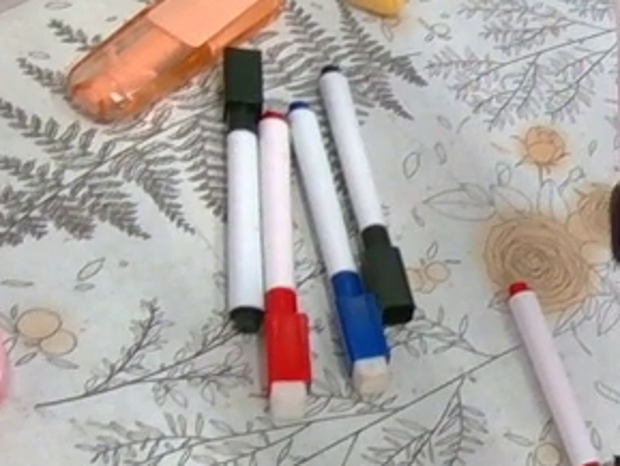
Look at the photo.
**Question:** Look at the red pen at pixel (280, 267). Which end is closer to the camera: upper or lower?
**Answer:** lower

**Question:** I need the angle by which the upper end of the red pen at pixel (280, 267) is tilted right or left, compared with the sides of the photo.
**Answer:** left by 4°

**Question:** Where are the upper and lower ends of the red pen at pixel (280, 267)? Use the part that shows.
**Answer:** (270, 110) and (290, 418)

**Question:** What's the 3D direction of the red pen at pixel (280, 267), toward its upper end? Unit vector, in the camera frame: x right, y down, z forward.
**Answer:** x=-0.04, y=-0.80, z=0.60

